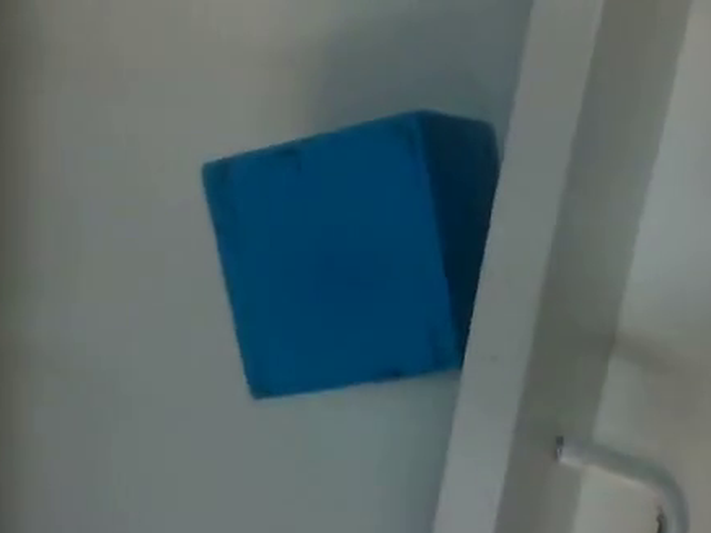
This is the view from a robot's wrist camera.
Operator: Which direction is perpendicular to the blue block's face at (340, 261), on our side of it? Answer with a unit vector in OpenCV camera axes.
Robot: [-0.52, 0.02, -0.86]
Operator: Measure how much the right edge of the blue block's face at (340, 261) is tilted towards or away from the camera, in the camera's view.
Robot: towards the camera by 32 degrees
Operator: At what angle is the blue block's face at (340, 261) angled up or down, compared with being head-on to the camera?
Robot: down by 1 degree
